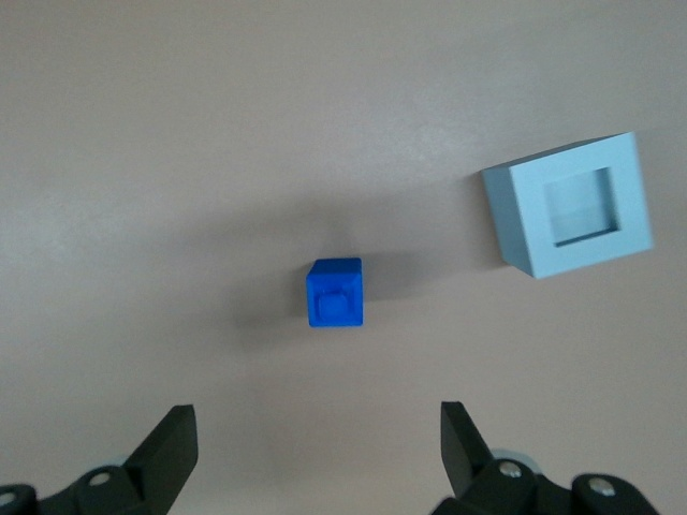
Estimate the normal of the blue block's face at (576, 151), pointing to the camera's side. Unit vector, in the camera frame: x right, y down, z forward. (-0.05, 0.17, -0.98)
